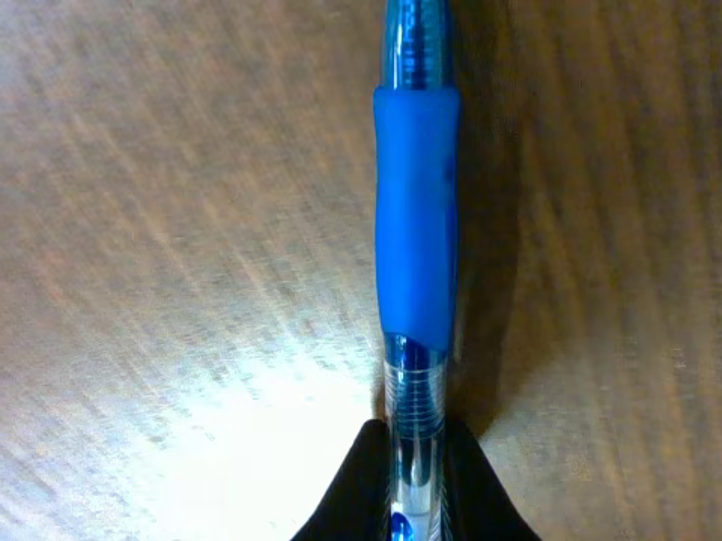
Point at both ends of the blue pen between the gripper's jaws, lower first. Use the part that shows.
column 415, row 540 and column 417, row 0

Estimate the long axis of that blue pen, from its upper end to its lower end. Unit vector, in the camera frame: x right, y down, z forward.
(0.04, 0.94, 0.35)

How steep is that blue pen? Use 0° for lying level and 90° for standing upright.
7 degrees

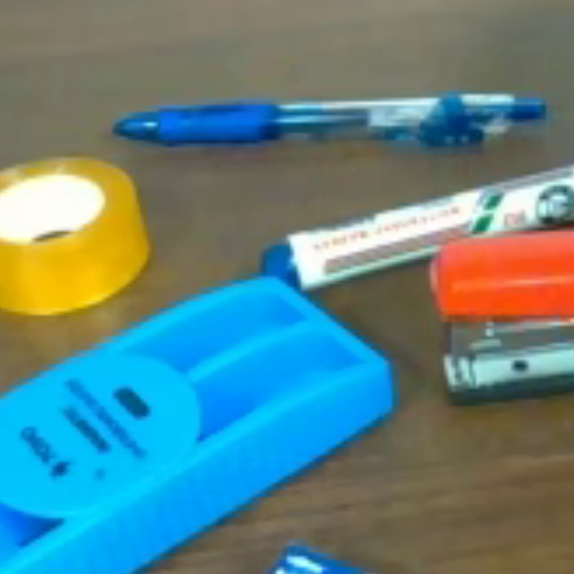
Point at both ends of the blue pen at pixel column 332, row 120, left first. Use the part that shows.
column 116, row 126 and column 547, row 116

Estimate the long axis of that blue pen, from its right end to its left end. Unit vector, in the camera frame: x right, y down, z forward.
(-0.99, 0.02, 0.16)

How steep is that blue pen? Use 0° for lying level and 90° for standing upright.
1 degree

